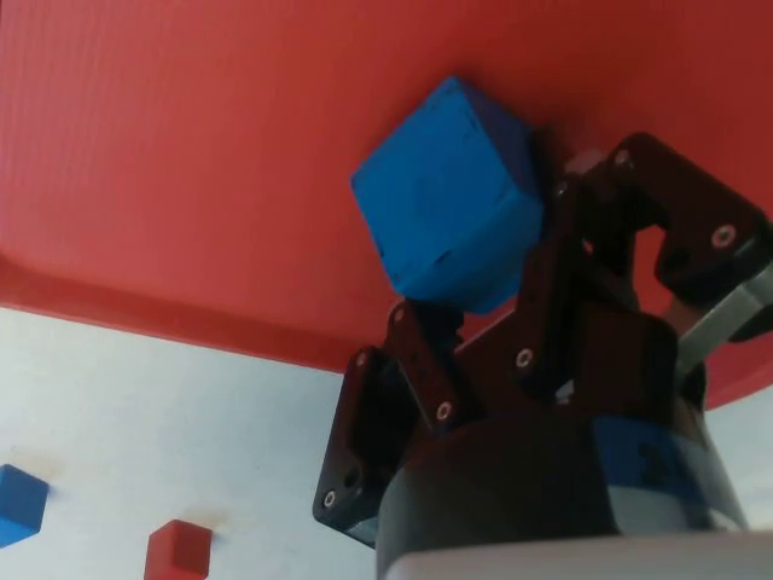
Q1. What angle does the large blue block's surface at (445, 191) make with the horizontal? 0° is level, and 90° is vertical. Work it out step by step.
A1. Normal (right, down, forward): x=-0.69, y=-0.23, z=-0.69
Up: x=0.10, y=0.73, z=-0.68
Result: 76°

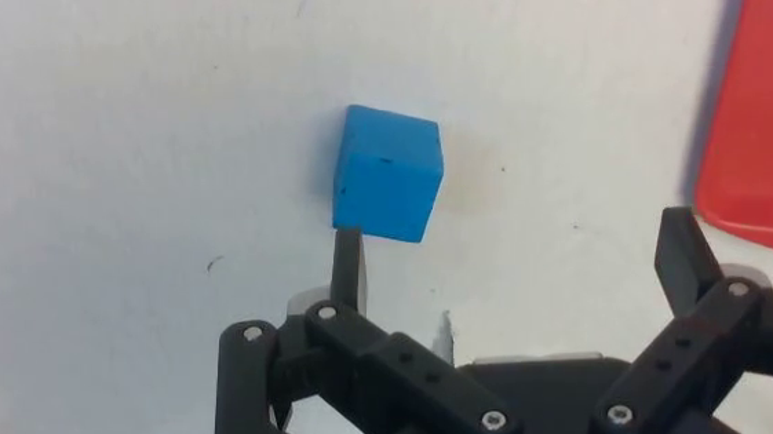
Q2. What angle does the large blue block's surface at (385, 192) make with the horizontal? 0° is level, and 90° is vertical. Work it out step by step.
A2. Normal (right, down, forward): x=0.00, y=0.58, z=-0.81
Up: x=0.00, y=0.57, z=-0.82
Result: 1°

